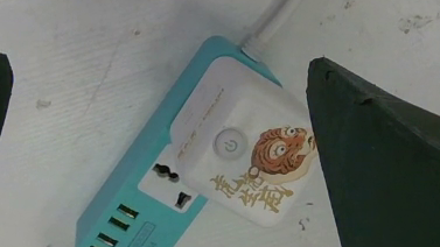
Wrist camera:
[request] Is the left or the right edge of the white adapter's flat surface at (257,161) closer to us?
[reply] The left edge.
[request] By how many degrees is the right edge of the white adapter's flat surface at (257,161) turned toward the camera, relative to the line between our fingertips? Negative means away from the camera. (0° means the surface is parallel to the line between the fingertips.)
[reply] -5
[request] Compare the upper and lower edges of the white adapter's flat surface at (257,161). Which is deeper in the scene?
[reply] The lower edge.
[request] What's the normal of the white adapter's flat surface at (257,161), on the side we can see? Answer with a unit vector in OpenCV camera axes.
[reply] x=0.15, y=0.33, z=-0.93
